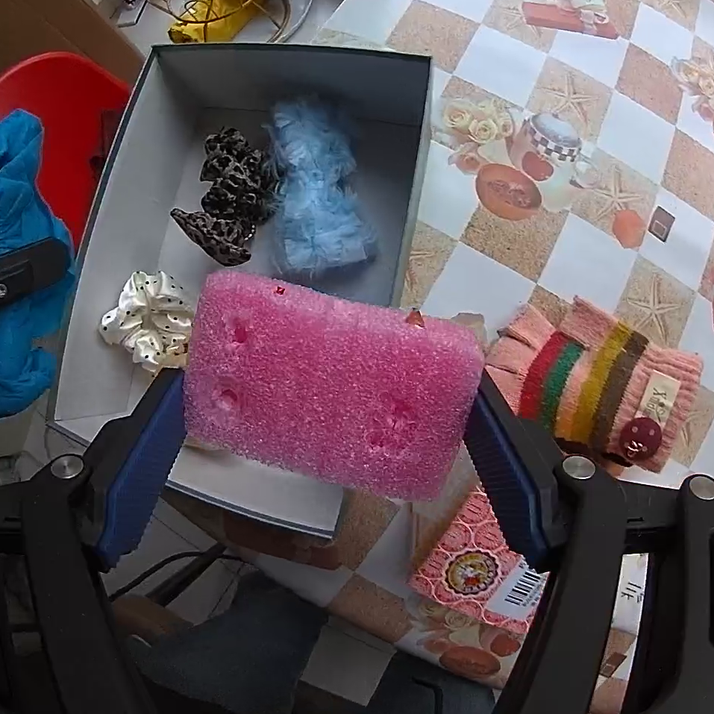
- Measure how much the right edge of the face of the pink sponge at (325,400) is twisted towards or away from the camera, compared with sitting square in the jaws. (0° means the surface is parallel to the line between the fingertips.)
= 8° towards
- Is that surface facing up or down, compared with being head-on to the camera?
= down
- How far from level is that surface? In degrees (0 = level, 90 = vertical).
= 12°
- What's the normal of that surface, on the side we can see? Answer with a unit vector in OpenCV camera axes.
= [-0.07, 0.24, -0.97]
